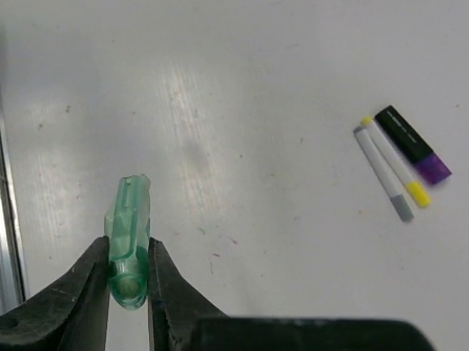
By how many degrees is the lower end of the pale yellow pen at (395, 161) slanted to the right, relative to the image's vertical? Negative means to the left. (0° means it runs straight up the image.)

35

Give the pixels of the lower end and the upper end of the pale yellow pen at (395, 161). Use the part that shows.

(427, 206) and (364, 118)

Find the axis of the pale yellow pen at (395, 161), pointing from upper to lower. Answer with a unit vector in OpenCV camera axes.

(0.52, 0.85, -0.10)

